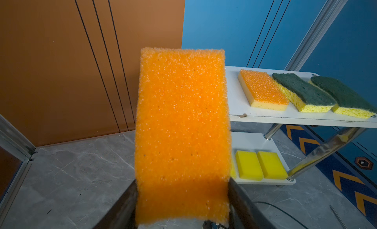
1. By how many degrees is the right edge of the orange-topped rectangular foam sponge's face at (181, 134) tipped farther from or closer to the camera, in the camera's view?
2° farther.
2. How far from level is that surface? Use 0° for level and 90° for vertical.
34°.
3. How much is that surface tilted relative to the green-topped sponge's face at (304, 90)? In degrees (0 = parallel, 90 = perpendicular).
33°.
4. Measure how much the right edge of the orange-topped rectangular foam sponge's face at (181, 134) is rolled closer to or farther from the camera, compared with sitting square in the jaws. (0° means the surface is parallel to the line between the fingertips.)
2° farther.
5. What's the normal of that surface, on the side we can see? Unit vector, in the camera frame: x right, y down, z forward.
x=0.08, y=-0.20, z=-0.98
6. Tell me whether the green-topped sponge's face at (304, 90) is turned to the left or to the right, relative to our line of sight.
Right.
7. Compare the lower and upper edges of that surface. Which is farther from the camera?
Upper.
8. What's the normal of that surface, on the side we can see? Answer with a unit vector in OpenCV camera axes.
x=0.08, y=-0.71, z=-0.70
